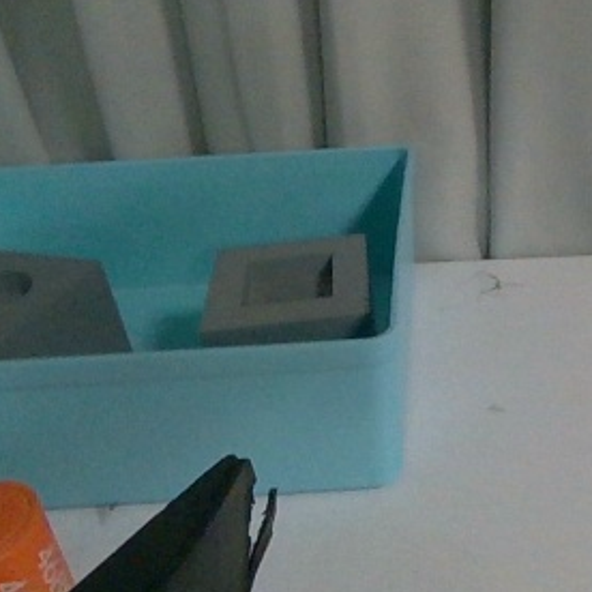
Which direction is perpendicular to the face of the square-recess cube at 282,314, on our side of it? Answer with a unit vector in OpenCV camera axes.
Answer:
[-0.14, -0.82, -0.56]
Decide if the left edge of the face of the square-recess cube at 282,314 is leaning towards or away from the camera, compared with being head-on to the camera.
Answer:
Away from the camera.
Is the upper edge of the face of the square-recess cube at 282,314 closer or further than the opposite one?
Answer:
Further.
